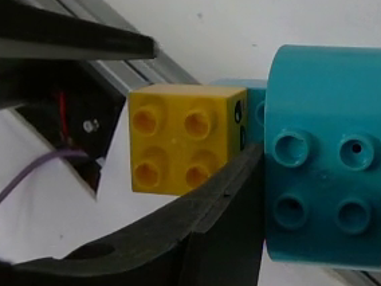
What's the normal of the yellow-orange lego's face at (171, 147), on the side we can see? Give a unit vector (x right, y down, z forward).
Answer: x=-0.37, y=0.18, z=-0.91
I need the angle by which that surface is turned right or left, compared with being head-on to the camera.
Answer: 24° left
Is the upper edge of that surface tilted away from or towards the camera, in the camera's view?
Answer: Towards the camera
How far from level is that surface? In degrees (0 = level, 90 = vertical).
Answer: 23°
